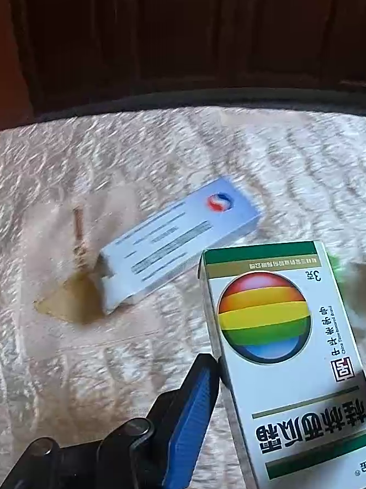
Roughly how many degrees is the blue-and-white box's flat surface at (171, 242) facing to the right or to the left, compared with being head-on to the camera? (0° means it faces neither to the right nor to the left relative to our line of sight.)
Left by 2 deg.

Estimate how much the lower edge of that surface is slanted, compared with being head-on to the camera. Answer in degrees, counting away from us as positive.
-33

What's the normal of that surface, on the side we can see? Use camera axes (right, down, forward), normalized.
[0.00, -0.54, -0.84]

